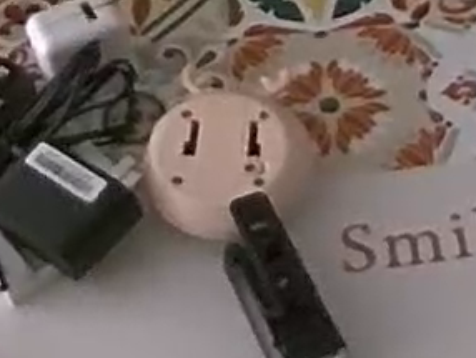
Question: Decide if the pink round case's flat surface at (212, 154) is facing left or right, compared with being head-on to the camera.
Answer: Left

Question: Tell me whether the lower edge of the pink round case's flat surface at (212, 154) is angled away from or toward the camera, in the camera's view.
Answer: Toward the camera

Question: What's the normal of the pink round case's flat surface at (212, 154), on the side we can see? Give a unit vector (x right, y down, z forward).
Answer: [-0.14, -0.46, -0.88]

